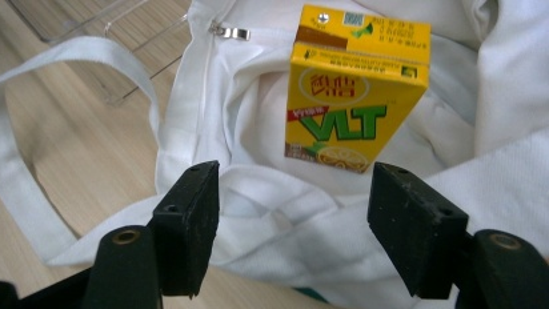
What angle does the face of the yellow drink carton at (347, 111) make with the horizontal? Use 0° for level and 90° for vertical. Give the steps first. Normal (right, down, forward): (-0.24, 0.87, -0.44)
Up: (-0.05, -0.40, -0.92)
Result: 86°
